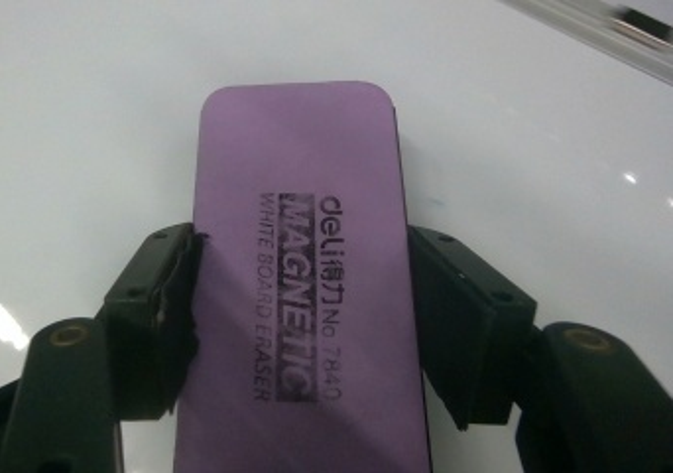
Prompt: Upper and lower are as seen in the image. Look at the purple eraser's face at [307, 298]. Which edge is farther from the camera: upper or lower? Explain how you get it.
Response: Normal (right, down, forward): [0.11, -0.31, -0.94]
Result: Upper

